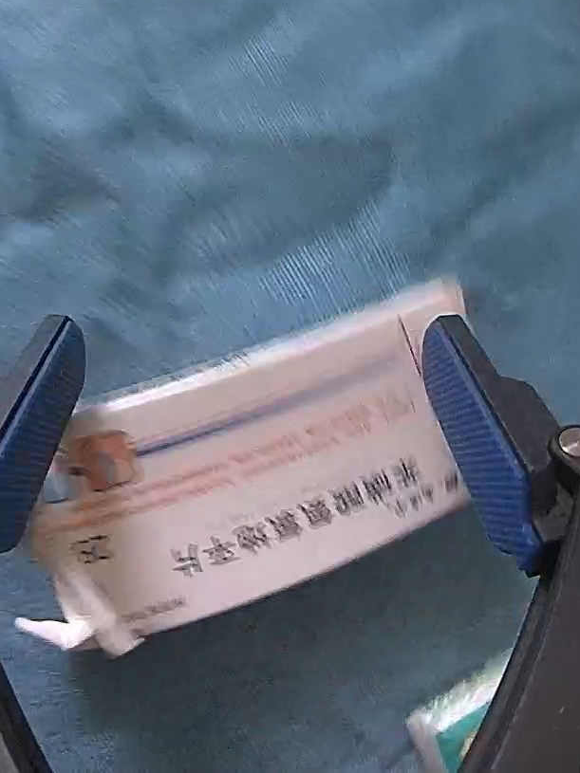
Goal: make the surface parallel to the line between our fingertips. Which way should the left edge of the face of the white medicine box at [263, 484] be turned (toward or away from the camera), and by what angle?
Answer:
turn it 11° away from the camera
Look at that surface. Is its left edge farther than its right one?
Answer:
nope
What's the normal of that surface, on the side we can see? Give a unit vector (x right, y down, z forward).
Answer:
x=0.26, y=-0.07, z=-0.96
